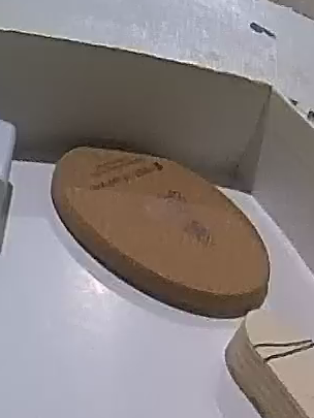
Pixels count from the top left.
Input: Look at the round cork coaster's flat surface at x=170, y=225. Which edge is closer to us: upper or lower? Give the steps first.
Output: Normal (right, down, forward): (0.41, -0.78, -0.47)
Result: Lower.
